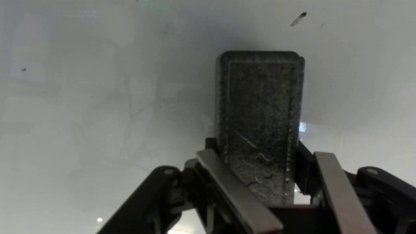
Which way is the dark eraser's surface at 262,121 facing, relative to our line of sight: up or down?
down
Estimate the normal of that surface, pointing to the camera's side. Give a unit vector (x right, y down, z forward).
(-0.01, 0.17, -0.99)
